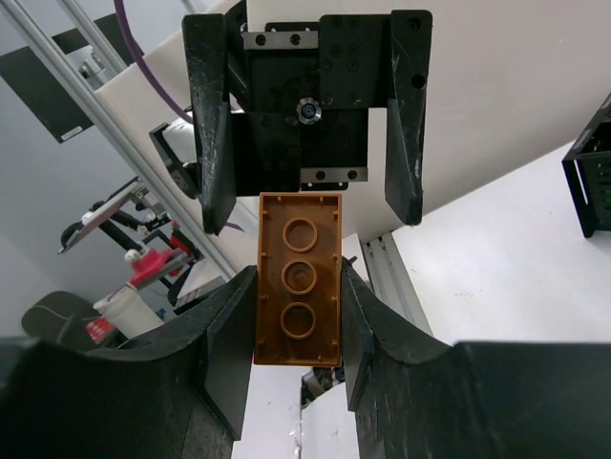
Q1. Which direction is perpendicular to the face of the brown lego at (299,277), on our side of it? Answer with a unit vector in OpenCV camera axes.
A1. x=-0.04, y=-0.25, z=-0.97

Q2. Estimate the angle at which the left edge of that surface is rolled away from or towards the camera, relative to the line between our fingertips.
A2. 1 deg away

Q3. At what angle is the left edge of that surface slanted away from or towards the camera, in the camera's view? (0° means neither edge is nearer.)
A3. 3 deg away

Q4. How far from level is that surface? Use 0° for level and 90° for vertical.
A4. 55 deg

